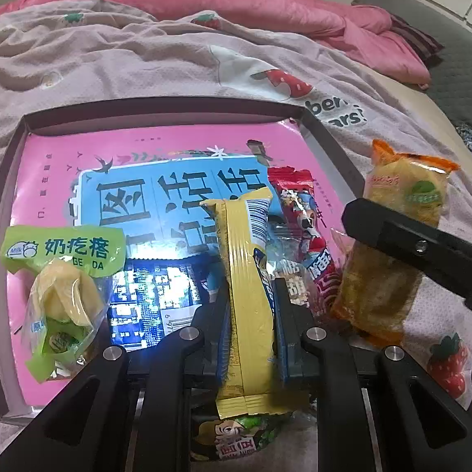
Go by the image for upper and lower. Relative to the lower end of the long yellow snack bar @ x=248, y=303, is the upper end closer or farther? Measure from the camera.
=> Farther
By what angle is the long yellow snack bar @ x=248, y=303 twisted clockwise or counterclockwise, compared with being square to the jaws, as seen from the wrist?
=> Counterclockwise by 6 degrees
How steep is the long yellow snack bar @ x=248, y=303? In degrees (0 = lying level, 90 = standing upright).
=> 3 degrees
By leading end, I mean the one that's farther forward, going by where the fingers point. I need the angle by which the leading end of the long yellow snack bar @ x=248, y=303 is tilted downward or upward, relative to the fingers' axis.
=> Upward by 46 degrees
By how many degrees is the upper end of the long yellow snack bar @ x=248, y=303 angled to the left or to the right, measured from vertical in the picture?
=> To the left by 4 degrees
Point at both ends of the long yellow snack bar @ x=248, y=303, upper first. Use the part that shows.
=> x=241, y=188 and x=257, y=417
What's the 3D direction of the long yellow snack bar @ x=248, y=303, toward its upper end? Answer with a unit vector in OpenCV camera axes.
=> x=-0.04, y=-0.90, z=0.43
